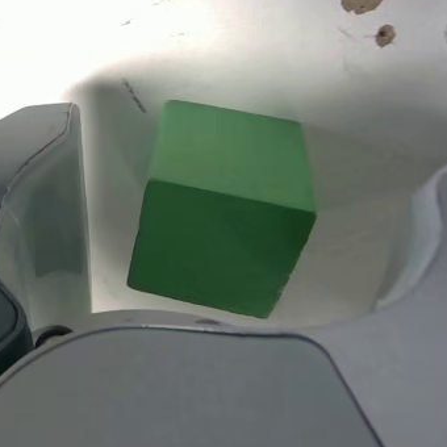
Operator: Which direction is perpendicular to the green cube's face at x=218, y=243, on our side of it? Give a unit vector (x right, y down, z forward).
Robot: x=0.03, y=0.54, z=-0.84
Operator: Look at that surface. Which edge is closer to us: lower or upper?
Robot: Upper
